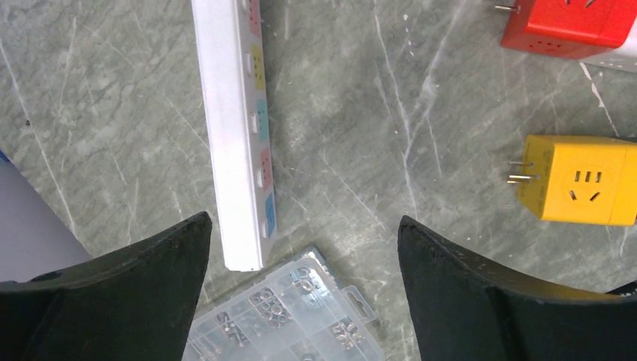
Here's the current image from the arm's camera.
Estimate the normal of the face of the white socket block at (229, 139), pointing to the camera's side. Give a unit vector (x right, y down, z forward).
[-0.06, 0.25, -0.97]
